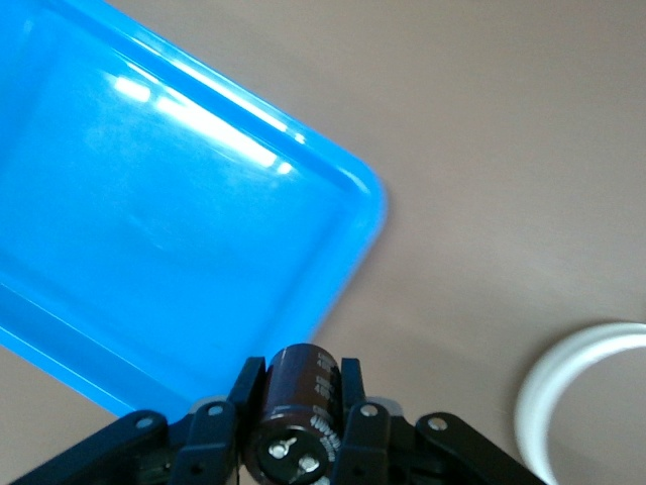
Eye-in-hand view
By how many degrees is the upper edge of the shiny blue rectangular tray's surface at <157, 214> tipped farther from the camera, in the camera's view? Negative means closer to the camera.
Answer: -1
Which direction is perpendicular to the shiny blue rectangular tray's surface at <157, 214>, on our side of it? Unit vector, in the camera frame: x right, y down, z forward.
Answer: x=-0.05, y=0.08, z=-1.00
